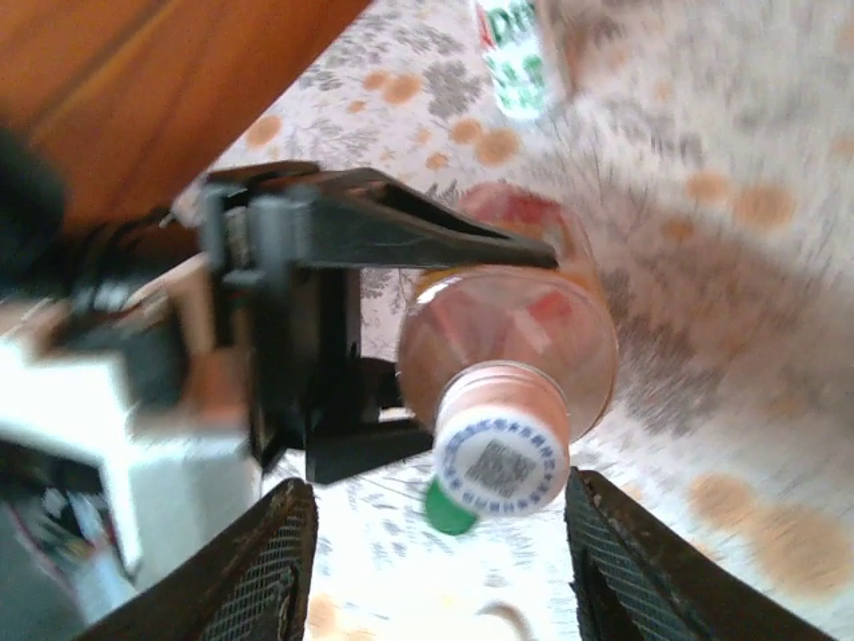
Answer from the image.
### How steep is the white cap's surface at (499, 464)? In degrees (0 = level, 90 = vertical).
42 degrees.

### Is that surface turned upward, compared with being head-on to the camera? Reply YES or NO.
NO

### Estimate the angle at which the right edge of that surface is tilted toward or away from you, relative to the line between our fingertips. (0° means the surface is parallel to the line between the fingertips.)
10 degrees toward.

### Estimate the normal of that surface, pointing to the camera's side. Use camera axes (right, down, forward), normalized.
x=-0.18, y=0.28, z=-0.94

